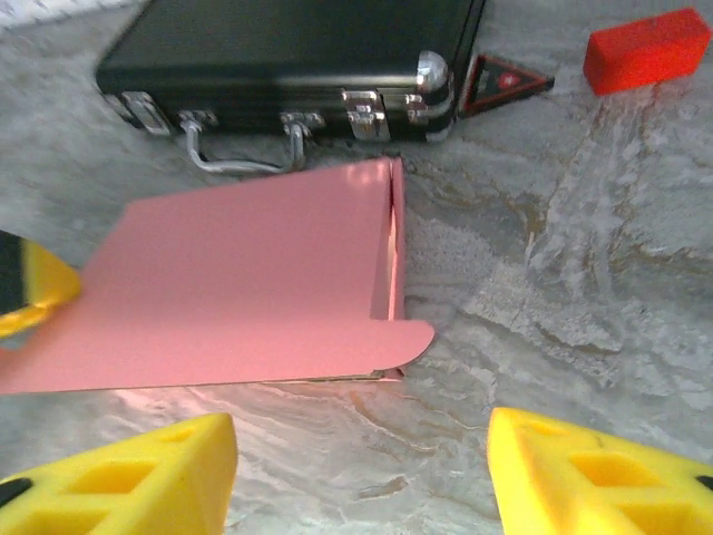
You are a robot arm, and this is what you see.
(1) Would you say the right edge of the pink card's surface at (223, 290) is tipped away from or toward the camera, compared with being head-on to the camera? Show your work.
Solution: Normal (right, down, forward): [-0.24, -0.70, -0.68]
Result: Toward the camera.
